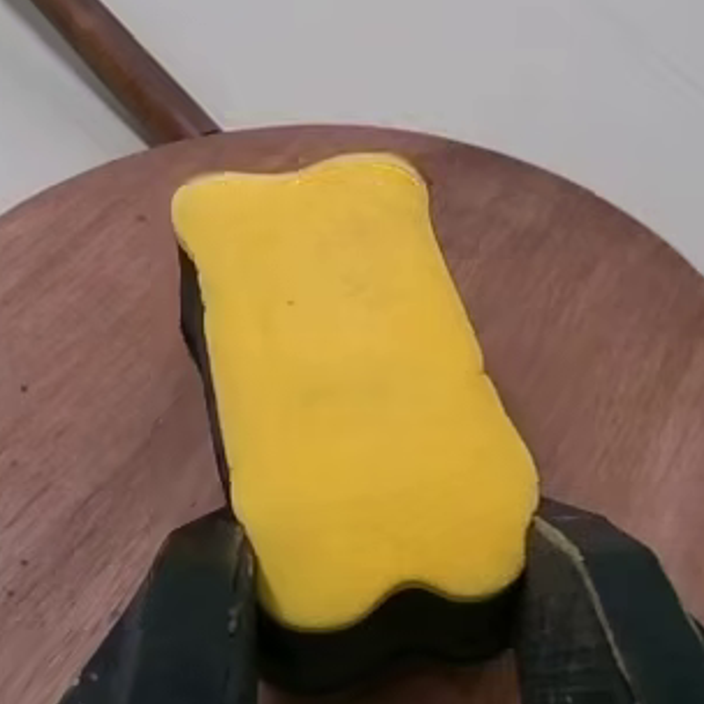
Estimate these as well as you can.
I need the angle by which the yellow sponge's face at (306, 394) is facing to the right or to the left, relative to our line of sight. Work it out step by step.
Normal (right, down, forward): x=0.00, y=-0.72, z=-0.69
Result: 3° left.
